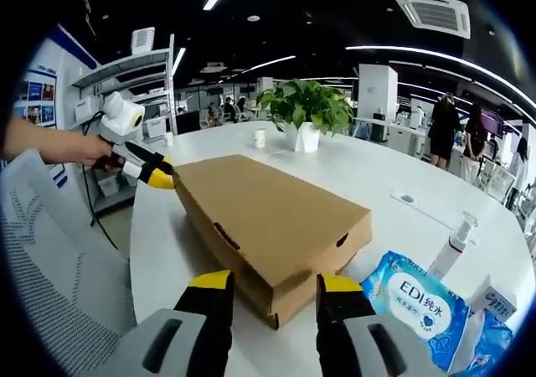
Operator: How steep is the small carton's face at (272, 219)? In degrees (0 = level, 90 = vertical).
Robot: 1 degree
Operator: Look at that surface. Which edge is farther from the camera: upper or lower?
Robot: upper
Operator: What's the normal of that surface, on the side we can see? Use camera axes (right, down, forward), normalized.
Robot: [-0.01, -0.89, -0.46]
